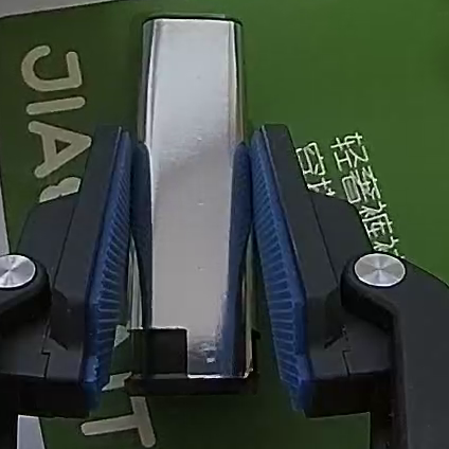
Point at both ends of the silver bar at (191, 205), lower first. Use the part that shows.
(191, 391) and (190, 17)
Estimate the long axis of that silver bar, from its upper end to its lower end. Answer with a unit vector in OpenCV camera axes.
(0.03, 0.97, -0.25)
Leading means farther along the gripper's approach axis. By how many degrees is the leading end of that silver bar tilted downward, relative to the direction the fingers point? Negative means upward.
-38
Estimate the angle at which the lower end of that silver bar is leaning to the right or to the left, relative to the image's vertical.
0 degrees
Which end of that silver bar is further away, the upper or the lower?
upper
